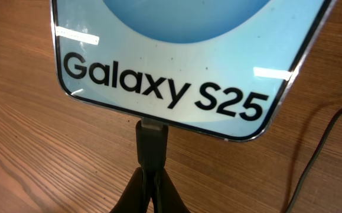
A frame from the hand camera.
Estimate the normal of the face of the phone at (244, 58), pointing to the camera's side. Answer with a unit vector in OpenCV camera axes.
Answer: [-0.01, 0.21, -0.98]
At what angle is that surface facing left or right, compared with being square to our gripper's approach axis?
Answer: 6° left.
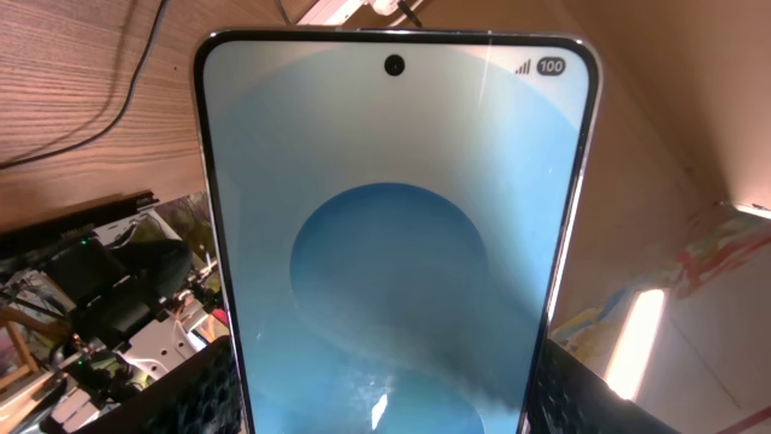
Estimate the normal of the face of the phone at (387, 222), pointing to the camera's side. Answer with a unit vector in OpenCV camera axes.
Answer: [-0.02, 0.36, -0.93]
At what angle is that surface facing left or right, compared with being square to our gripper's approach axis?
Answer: 1° left.
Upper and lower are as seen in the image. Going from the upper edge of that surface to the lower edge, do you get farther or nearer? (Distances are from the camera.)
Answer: Farther.
